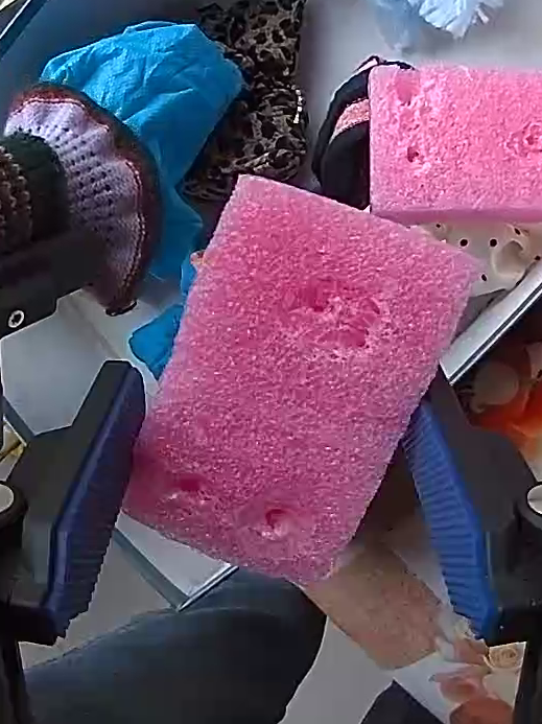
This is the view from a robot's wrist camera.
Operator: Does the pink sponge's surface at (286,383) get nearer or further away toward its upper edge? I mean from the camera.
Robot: Nearer
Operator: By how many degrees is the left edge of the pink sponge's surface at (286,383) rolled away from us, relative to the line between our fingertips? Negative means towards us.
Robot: 8
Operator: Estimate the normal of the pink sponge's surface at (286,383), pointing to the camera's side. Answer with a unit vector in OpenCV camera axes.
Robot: x=-0.14, y=0.21, z=-0.97
